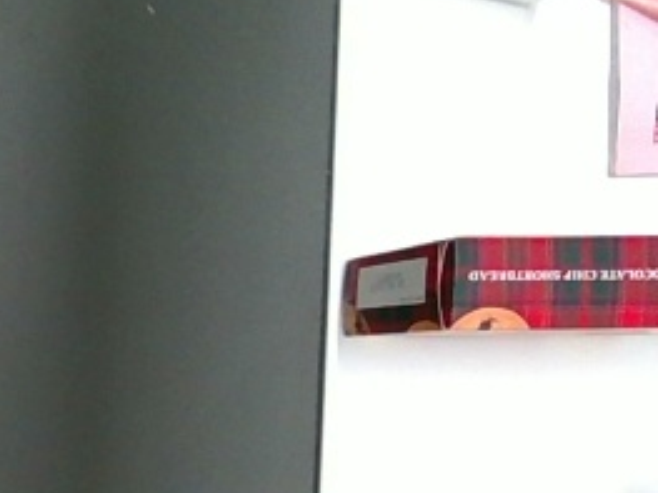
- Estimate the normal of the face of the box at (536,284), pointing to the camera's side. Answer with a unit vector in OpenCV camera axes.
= (0.49, -0.11, -0.86)
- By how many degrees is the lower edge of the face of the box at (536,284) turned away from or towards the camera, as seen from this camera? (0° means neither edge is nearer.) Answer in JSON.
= {"direction": "towards", "degrees": 5}
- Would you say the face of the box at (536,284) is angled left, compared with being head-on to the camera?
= No
